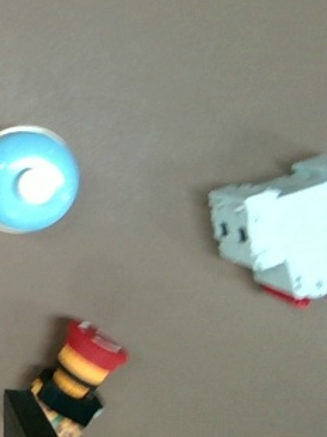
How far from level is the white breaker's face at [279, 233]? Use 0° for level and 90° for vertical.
1 degree

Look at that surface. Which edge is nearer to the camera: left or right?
the left edge

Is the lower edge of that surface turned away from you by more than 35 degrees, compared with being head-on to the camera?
no

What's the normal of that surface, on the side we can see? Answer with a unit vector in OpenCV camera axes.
(0.43, 0.17, -0.88)

